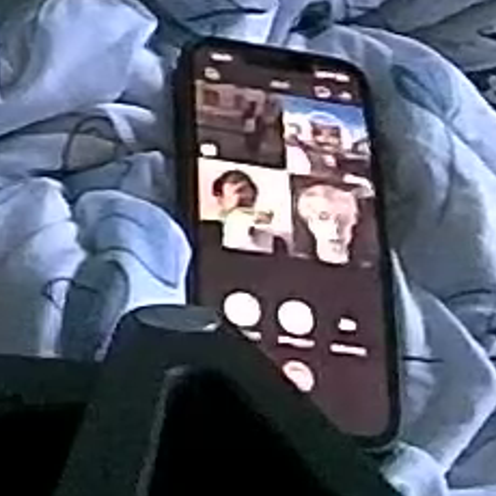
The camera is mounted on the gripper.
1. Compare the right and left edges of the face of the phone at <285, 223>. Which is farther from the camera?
Right.
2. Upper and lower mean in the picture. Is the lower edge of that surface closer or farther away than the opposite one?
Closer.
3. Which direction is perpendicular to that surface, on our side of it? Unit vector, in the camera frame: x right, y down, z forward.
x=0.40, y=-0.57, z=-0.72
